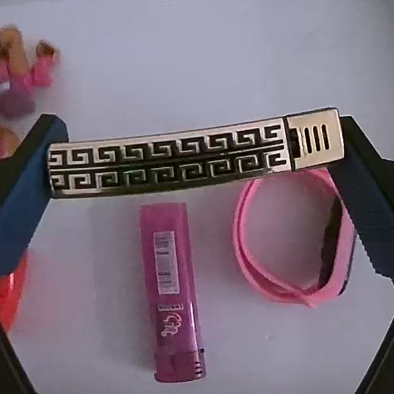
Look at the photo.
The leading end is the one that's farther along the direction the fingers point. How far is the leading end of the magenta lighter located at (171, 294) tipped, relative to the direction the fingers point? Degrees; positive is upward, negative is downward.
44
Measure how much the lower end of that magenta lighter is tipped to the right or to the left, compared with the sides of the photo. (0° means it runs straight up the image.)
to the right by 8 deg
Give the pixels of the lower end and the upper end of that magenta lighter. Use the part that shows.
(184, 382) and (160, 202)
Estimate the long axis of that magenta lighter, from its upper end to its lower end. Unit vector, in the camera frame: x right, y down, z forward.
(0.12, 0.99, -0.07)
